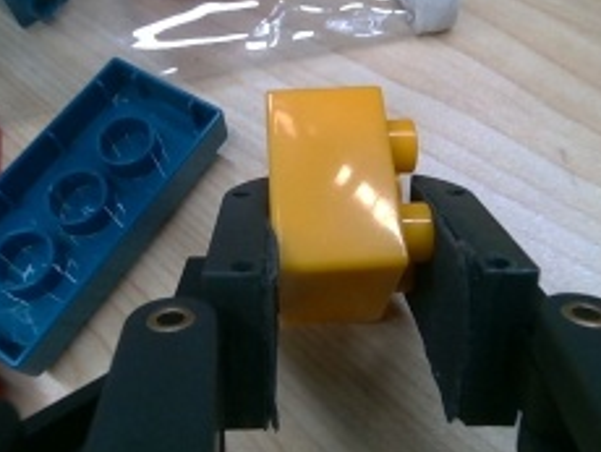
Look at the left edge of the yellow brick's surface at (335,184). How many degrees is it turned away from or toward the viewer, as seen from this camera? 0°
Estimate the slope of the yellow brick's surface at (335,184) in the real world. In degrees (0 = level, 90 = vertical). 3°
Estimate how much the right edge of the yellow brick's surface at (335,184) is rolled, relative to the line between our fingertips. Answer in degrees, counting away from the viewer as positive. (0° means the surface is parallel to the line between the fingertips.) -4
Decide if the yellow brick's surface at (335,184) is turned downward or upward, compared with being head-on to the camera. up
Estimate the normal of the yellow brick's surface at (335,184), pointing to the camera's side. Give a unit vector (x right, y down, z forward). x=-0.06, y=-0.44, z=-0.90
